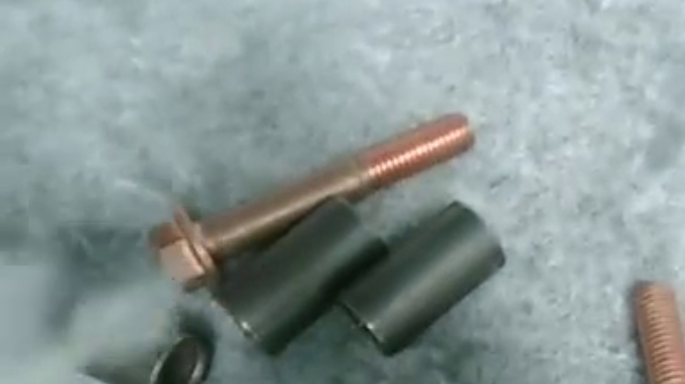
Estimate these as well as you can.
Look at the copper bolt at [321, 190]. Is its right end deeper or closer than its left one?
Deeper
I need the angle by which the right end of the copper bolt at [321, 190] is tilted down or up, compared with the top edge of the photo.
Up by 24°
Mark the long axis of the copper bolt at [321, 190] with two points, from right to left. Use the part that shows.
[468, 124] and [160, 263]
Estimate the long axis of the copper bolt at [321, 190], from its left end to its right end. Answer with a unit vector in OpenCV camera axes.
(0.89, -0.44, 0.16)
